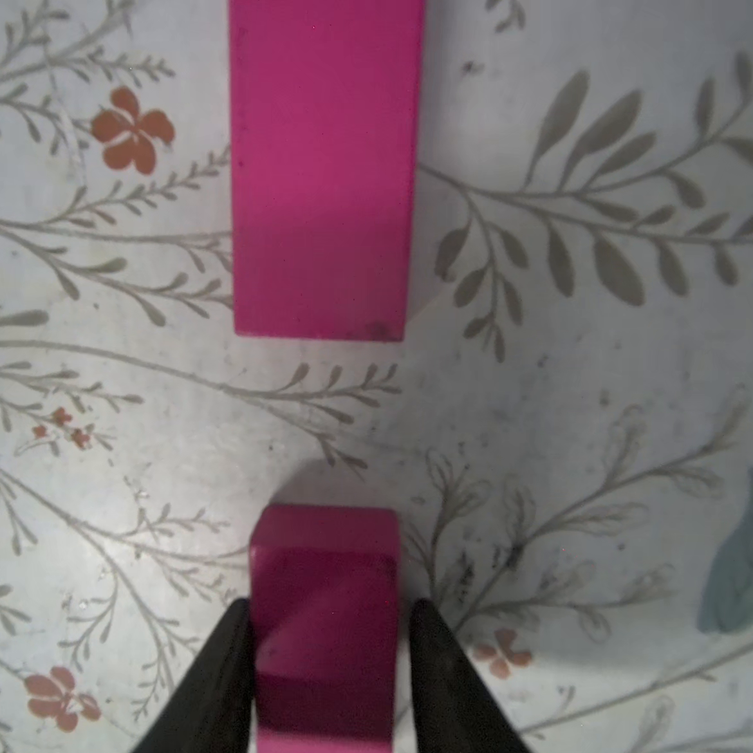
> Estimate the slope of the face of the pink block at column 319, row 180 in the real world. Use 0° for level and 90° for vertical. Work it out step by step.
Normal (right, down, forward): [-0.02, 0.20, -0.98]
Up: [0.02, 0.21, -0.98]
Result: 2 degrees.
